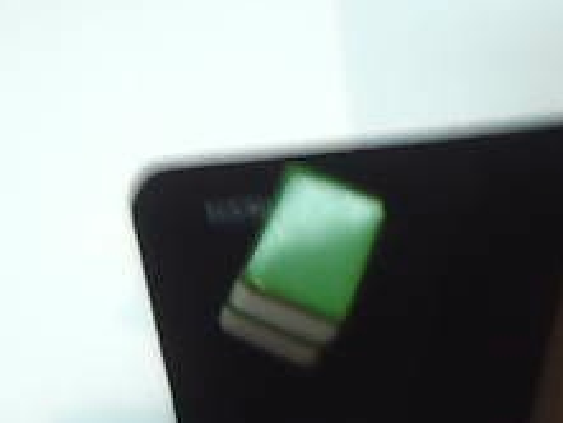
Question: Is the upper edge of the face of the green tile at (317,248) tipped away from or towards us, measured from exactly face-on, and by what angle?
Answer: 26° away from us

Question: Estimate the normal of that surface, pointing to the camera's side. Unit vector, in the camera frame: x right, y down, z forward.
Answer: (0.18, -0.45, -0.87)

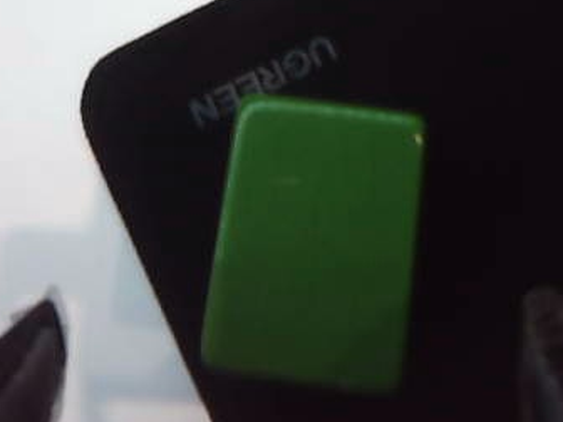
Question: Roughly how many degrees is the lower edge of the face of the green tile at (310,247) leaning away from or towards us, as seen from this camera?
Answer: 7° away from us

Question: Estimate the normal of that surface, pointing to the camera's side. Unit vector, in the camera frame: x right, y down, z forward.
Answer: (-0.17, 0.07, -0.98)

